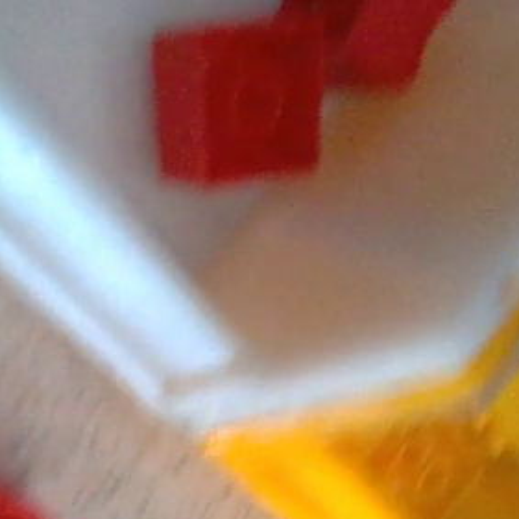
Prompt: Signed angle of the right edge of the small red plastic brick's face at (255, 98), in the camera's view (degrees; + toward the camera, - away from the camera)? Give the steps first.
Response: Normal (right, down, forward): (0.49, 0.19, -0.85)
Result: -29

